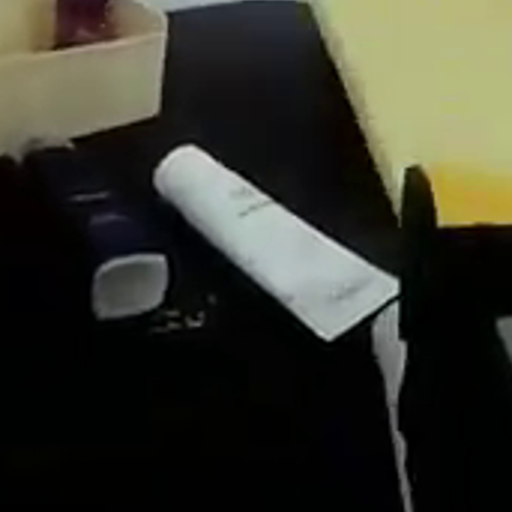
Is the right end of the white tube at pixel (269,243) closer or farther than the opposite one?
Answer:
Closer
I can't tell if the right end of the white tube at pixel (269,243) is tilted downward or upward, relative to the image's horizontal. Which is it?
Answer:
Down
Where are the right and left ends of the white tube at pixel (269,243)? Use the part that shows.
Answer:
(374,321) and (166,159)
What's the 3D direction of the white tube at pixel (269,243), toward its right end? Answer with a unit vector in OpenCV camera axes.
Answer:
(0.70, 0.61, -0.38)
